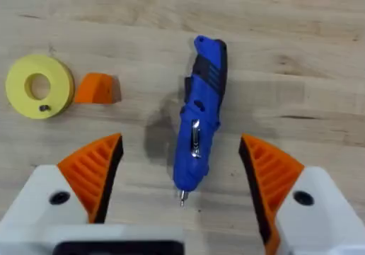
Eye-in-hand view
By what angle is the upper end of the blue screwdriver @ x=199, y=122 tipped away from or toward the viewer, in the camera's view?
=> 0 degrees
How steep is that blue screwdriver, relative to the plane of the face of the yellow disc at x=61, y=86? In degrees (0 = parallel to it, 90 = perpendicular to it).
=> 3 degrees
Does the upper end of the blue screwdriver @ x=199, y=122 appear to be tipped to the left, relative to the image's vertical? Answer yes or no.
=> no
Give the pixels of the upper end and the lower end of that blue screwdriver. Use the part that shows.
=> x=216, y=37 and x=183, y=206
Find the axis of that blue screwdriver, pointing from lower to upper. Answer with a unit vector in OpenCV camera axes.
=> [0.19, -0.98, -0.03]
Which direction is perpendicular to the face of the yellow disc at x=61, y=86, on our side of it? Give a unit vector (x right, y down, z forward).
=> [0.00, 0.08, -1.00]
